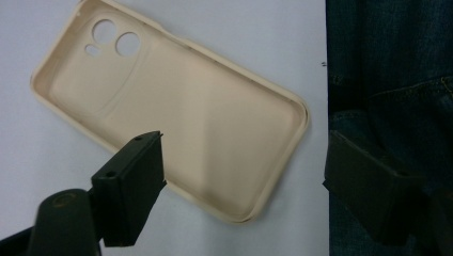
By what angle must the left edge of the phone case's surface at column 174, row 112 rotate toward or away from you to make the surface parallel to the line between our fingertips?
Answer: turn it toward me by 6 deg
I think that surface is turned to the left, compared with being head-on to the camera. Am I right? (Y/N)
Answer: Y
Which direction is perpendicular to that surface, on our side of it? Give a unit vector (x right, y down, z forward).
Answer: [-0.10, -0.14, -0.99]
